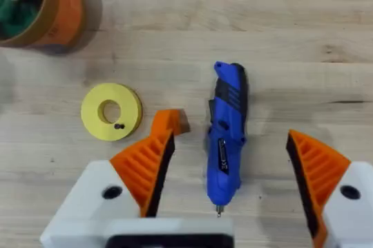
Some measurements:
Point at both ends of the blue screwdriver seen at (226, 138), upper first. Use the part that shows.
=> (233, 62) and (220, 217)
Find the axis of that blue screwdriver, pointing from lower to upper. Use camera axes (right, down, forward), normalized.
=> (0.08, -1.00, 0.00)
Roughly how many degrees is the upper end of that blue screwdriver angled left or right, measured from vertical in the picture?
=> right by 5°
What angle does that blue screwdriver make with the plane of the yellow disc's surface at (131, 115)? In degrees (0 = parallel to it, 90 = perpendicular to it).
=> 4°
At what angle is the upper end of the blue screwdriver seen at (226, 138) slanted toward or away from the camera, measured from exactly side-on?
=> toward the camera by 3°
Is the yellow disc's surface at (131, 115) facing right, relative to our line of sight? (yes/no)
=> no
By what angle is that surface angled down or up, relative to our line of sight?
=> down by 1°
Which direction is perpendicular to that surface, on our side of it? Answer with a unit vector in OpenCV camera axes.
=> (-0.21, 0.05, -0.98)
